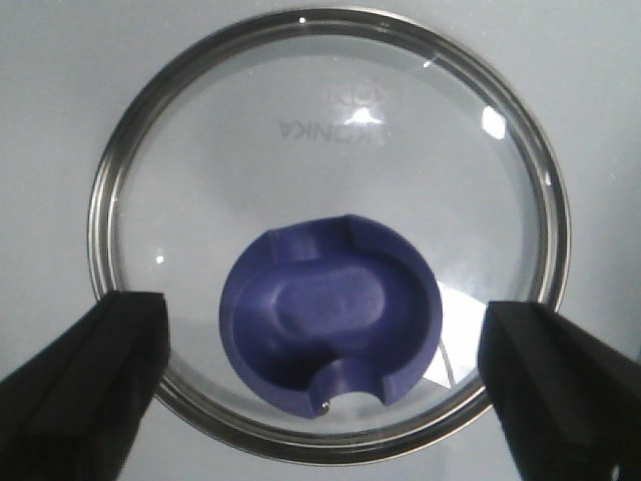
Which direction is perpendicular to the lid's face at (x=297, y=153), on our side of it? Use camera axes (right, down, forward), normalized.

x=-0.02, y=0.27, z=-0.96

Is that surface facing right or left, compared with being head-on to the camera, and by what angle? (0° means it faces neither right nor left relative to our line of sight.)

4 degrees left.

